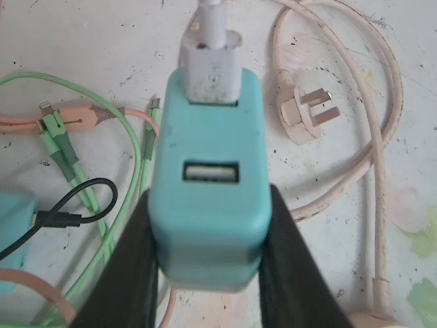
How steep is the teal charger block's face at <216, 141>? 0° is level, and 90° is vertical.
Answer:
20 degrees
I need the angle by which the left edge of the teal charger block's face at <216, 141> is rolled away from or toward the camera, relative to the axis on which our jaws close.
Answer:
toward by 1 degree
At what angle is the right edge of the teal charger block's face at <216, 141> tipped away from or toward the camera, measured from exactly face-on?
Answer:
away by 3 degrees
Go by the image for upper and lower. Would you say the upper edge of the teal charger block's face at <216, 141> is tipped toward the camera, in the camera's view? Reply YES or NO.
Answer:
NO
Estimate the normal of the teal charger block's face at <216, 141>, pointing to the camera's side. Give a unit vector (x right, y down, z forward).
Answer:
x=0.05, y=-0.35, z=-0.94
